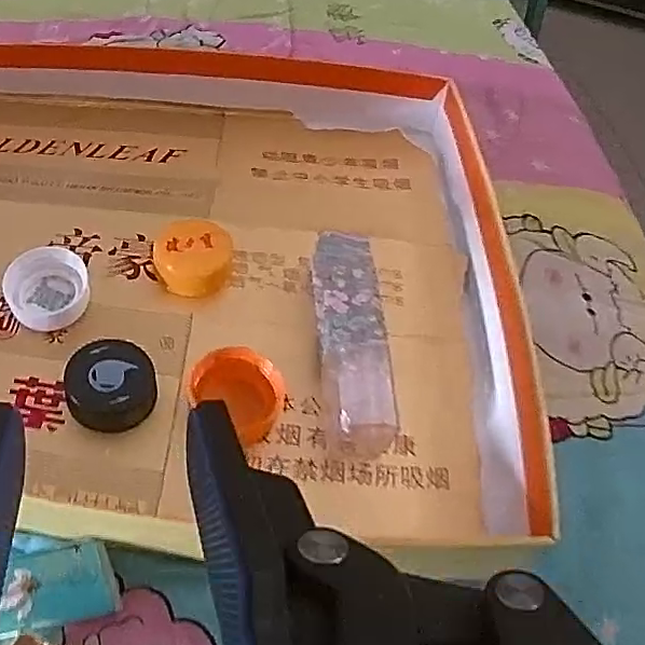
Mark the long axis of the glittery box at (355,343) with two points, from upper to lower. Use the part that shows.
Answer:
(337,229) and (368,456)
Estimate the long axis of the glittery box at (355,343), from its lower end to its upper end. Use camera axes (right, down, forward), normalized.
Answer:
(-0.10, -0.81, 0.58)
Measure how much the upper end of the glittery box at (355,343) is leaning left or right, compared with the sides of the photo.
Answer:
left by 8 deg
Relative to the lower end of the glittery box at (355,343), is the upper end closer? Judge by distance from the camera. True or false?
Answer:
false
